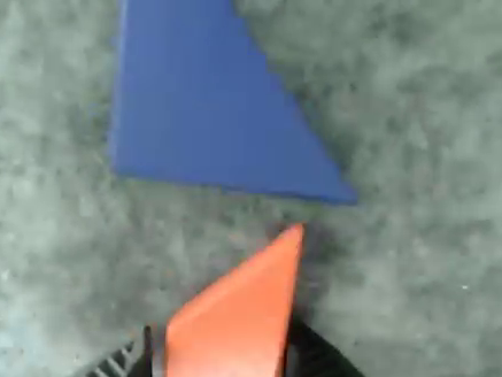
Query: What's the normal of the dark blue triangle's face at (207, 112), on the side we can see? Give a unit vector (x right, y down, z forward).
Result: x=0.08, y=0.24, z=-0.97
